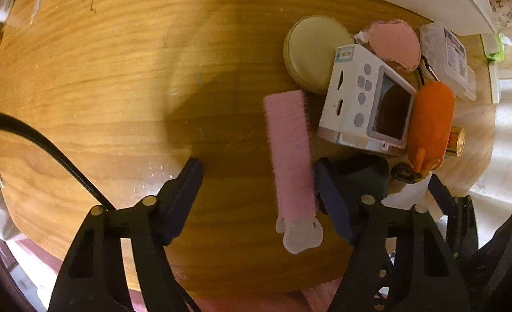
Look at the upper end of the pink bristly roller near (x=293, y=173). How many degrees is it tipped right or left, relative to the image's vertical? Left by 6°.
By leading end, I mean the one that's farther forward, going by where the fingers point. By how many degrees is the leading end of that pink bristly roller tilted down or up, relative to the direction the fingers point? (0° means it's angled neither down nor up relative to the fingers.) Up by 68°.
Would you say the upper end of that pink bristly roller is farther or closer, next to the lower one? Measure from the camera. Closer.
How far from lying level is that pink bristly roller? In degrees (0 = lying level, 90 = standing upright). 9°.
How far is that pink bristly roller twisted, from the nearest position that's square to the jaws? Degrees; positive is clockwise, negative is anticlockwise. -8
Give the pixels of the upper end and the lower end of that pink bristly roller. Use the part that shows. (x=282, y=92) and (x=300, y=253)
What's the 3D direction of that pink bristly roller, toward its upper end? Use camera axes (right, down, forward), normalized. x=-0.13, y=-0.99, z=-0.11
